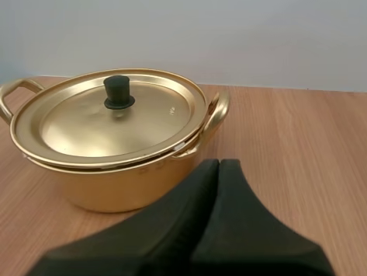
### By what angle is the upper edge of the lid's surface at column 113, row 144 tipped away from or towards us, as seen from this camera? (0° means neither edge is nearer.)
53° away from us

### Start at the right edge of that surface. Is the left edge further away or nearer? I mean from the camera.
further away

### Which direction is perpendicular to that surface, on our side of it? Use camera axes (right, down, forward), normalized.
x=-0.07, y=-0.80, z=-0.60

